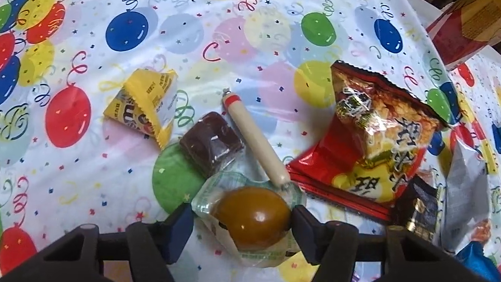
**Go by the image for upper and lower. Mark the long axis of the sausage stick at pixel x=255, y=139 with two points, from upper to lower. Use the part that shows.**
x=226, y=93 and x=284, y=185

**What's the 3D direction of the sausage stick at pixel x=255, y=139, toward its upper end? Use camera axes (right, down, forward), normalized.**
x=-0.48, y=-0.77, z=0.41

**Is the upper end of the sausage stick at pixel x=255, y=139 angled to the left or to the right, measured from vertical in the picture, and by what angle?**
32 degrees left

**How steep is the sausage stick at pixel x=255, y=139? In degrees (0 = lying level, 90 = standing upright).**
14 degrees

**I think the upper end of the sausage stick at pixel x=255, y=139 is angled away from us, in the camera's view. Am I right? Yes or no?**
Yes

